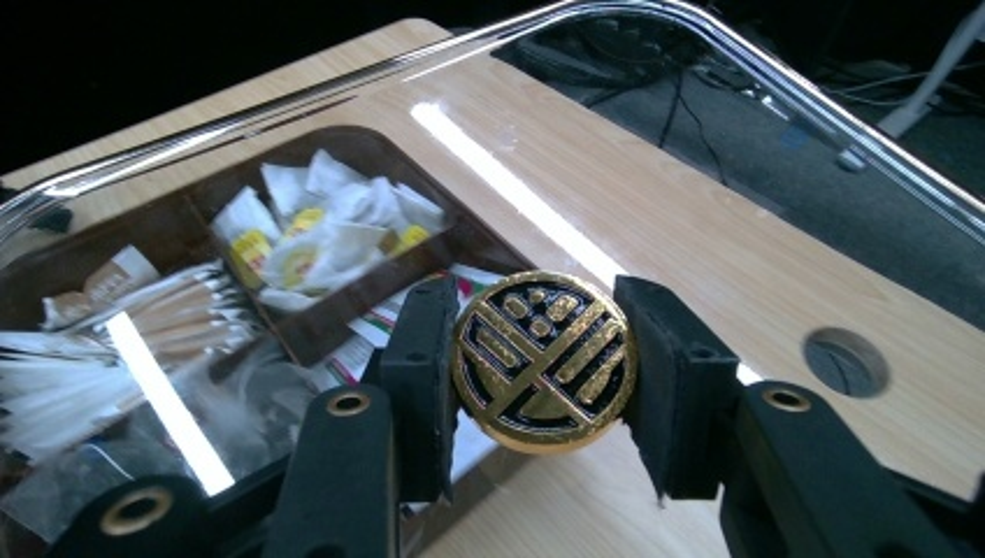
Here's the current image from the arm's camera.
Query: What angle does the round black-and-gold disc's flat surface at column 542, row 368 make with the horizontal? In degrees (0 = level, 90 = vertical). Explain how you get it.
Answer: Normal (right, down, forward): (-0.06, -0.46, -0.89)
Up: (0.01, -0.61, -0.79)
Result: 11 degrees
